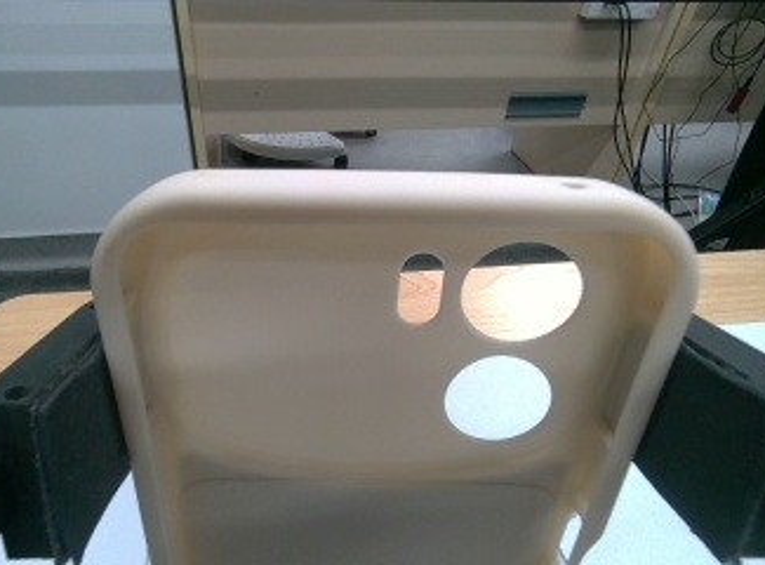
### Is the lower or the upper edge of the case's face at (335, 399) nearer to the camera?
the upper edge

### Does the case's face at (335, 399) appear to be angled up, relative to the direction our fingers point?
no

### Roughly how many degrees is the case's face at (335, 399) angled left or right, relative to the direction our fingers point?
1 degree right

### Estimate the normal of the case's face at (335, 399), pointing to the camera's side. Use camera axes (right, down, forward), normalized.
(0.13, 0.44, -0.89)

